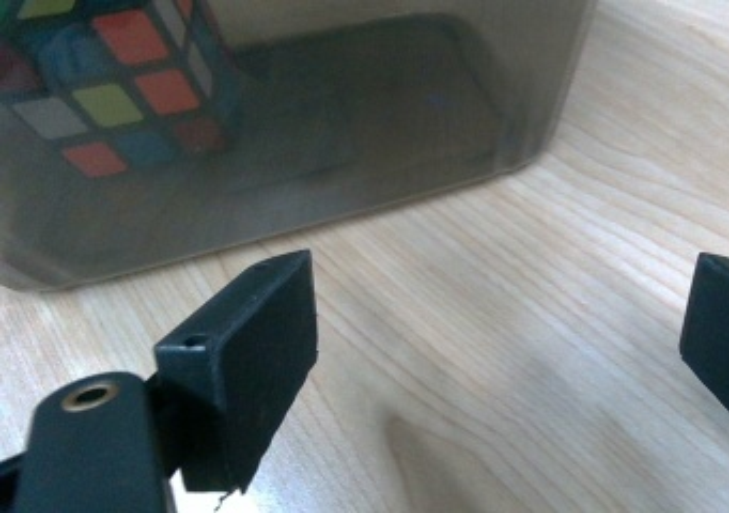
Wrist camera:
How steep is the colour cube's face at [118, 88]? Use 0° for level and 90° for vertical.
86°

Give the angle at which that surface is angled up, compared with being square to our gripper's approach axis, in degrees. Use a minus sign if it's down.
-41

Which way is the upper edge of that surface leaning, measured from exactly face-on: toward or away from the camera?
toward

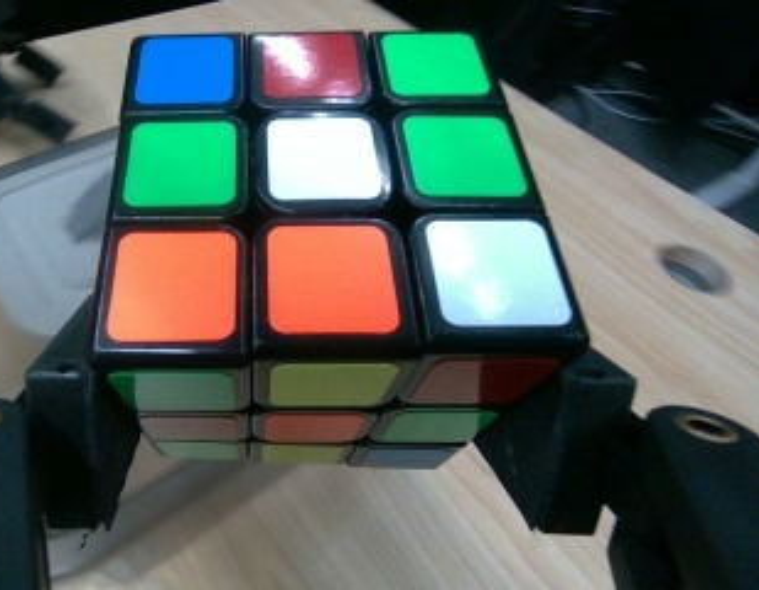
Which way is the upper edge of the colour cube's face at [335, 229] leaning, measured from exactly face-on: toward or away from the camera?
away

